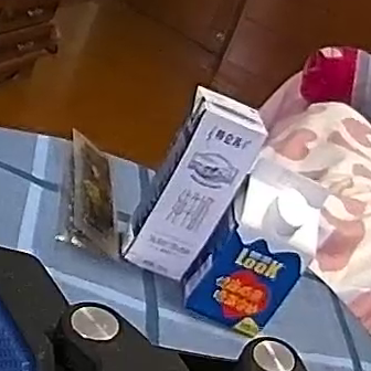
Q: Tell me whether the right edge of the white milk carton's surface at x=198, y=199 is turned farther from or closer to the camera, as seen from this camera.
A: Farther from the camera
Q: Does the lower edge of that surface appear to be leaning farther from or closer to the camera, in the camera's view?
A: Farther from the camera
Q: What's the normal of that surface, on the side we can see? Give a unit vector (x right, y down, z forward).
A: (0.11, 0.48, -0.87)
